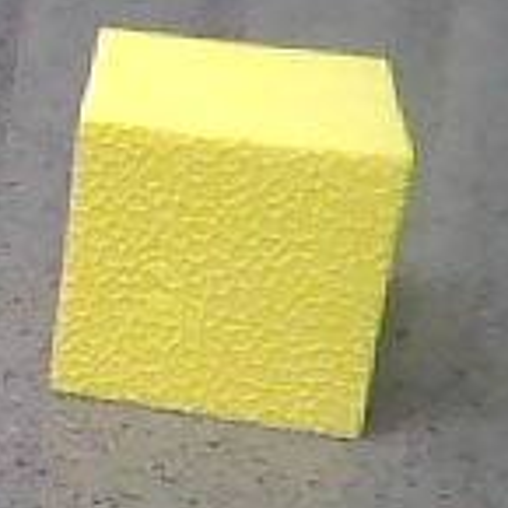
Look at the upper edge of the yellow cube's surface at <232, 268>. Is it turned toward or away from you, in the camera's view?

toward

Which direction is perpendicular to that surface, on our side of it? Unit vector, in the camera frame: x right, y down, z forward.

(-0.01, 0.42, -0.91)

